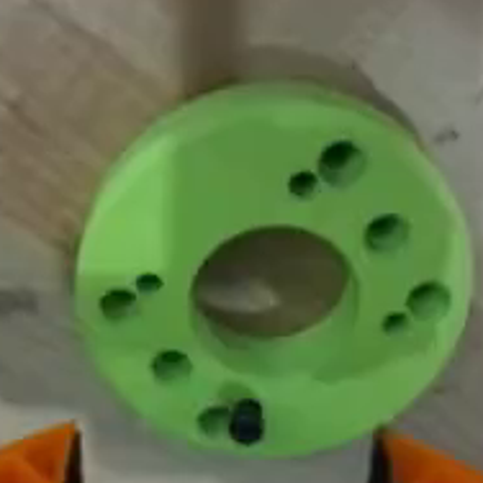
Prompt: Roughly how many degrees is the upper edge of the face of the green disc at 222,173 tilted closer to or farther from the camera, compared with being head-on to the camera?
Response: 23 degrees closer to the camera

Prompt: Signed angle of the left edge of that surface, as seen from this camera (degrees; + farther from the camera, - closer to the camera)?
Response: 0

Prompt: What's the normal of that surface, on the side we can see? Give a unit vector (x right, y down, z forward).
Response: x=0.02, y=0.46, z=-0.89

